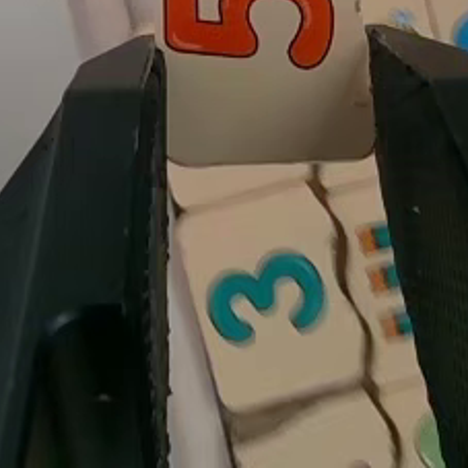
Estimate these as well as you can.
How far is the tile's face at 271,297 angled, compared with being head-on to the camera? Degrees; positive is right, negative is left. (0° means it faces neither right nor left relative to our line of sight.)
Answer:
5
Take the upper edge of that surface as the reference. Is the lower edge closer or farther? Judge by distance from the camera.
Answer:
farther
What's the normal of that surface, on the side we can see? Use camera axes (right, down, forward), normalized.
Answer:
x=0.04, y=0.17, z=-0.98
